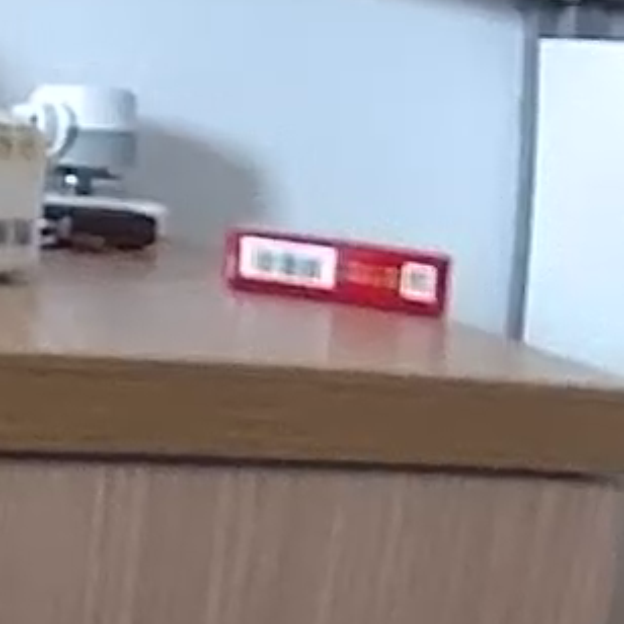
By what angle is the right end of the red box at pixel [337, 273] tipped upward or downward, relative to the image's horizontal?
downward by 9 deg

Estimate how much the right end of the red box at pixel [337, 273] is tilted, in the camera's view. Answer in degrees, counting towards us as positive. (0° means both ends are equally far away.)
1

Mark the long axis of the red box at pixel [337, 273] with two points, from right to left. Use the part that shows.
[450, 292] and [223, 257]

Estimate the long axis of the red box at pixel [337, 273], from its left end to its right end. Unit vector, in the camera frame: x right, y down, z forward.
(0.99, 0.13, -0.03)

